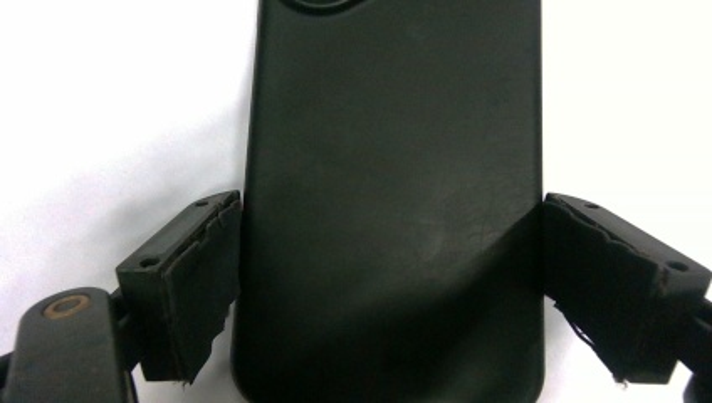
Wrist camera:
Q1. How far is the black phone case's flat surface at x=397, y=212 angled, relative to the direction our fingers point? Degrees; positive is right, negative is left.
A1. -2

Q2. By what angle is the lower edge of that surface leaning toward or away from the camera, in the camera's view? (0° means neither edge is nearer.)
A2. 3° toward the camera.

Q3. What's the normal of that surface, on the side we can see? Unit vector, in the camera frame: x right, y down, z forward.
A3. [-0.03, -0.08, -1.00]

